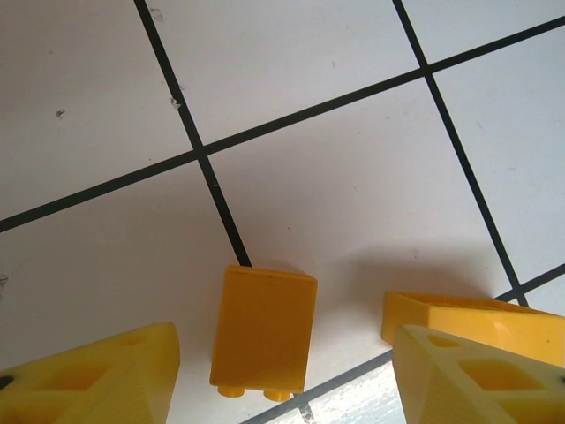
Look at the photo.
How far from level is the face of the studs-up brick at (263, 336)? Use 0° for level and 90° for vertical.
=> 0 degrees.
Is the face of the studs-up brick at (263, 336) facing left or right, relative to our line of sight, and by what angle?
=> Right by 5 degrees.
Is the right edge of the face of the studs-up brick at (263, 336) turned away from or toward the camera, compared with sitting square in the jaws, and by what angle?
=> Away by 8 degrees.
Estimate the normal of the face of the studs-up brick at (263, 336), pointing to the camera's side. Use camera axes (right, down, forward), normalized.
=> (0.13, -0.08, -0.99)
